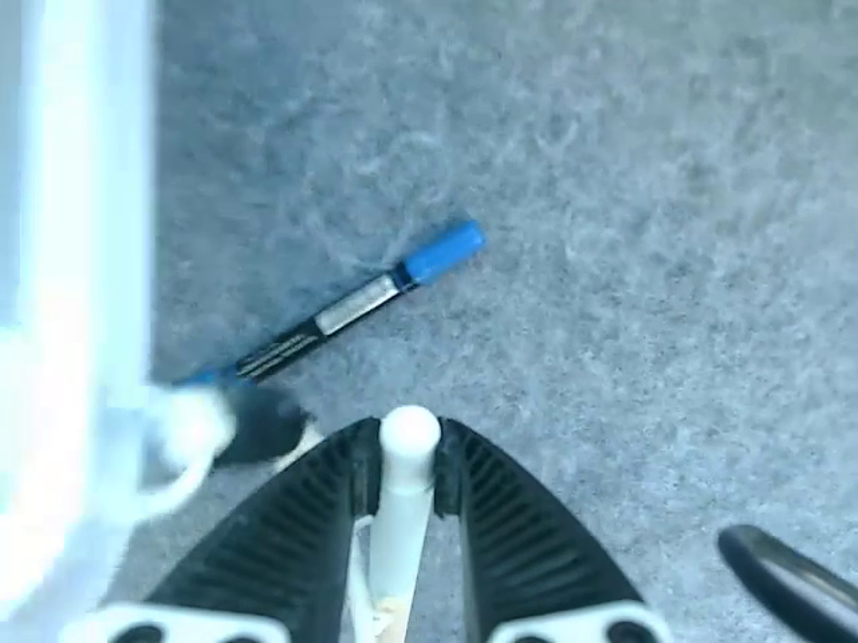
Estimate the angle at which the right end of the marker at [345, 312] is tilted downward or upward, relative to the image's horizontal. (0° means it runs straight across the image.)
31 degrees upward

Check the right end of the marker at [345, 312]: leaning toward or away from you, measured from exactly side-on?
Toward me

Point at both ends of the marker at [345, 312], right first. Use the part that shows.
[482, 231] and [197, 400]

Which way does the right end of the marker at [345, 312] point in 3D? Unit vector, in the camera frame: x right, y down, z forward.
[0.85, -0.48, -0.23]

